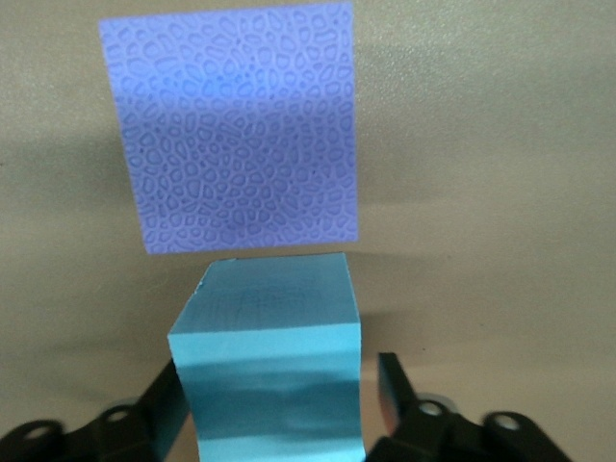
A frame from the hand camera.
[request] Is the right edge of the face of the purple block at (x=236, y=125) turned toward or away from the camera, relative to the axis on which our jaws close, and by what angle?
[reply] 1° toward.
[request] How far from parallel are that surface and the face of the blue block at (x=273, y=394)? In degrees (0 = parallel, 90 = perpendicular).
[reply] 1°.
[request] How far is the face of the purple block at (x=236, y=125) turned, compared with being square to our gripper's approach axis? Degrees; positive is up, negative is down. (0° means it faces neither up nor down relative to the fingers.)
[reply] -13
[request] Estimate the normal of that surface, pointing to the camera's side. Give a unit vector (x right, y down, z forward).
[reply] x=-0.01, y=0.33, z=-0.95
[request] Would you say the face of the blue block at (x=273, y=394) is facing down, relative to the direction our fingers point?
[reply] Yes.
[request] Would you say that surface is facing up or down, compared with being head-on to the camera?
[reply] Down.
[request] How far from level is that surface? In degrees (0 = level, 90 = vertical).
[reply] 1°.
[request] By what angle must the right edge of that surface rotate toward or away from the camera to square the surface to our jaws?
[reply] Turn it 1° away from the camera.
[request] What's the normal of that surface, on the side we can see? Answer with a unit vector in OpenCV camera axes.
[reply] x=-0.01, y=0.30, z=-0.95
